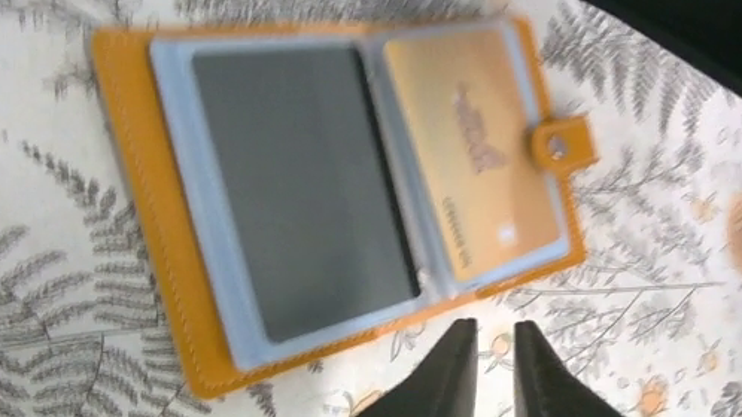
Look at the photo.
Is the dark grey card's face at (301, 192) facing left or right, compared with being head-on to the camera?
right
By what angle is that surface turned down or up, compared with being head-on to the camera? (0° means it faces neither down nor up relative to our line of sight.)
10 degrees up
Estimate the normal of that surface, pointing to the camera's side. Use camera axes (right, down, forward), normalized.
[0.43, -0.15, -0.89]
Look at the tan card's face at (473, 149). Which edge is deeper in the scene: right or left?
the right edge
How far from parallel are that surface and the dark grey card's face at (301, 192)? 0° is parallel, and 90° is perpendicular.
1 degree
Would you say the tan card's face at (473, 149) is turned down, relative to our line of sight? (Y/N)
N
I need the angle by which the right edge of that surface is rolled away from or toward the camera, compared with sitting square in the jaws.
37 degrees away from the camera
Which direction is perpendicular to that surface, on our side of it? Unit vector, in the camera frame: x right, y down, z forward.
[0.43, -0.14, -0.89]
